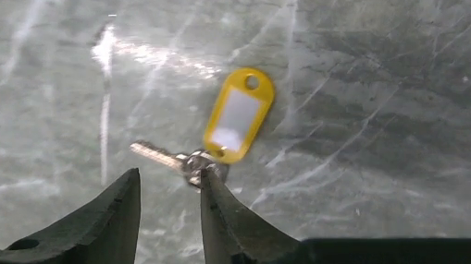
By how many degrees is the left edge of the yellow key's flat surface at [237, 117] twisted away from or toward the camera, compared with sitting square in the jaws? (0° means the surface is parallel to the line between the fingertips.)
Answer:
away by 23°
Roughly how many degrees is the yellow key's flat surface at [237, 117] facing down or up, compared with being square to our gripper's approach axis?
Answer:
up by 21°
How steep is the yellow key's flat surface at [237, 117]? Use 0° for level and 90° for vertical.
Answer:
1°
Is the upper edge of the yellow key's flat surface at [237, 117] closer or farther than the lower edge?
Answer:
closer
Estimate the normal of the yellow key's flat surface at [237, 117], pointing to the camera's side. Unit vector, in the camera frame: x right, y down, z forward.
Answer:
[-0.27, 0.44, -0.86]
